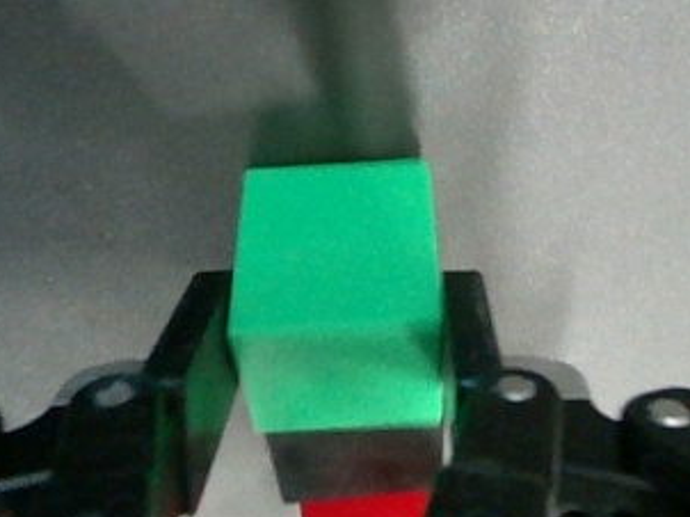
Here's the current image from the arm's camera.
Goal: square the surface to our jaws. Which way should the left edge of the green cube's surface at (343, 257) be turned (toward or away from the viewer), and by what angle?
turn it 1° away from the viewer
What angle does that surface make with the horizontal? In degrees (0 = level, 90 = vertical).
84°
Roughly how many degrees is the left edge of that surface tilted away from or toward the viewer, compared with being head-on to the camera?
3° away from the viewer
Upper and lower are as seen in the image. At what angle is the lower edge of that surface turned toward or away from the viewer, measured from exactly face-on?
41° toward the viewer
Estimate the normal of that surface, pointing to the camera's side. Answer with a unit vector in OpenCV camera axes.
(-0.04, -0.66, -0.75)
